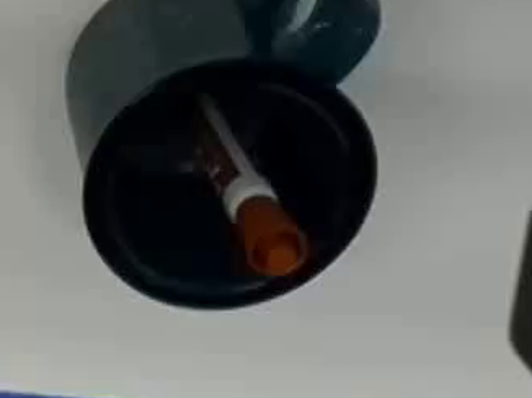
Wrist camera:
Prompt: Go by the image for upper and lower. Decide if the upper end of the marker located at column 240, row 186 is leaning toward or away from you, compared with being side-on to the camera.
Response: Away from me

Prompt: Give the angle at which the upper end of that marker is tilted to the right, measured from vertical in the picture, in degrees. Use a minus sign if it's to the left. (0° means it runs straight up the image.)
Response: -29

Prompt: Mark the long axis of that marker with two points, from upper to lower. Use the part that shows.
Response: column 192, row 100 and column 289, row 274

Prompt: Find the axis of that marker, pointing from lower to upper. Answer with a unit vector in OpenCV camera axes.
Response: [-0.32, -0.57, 0.75]

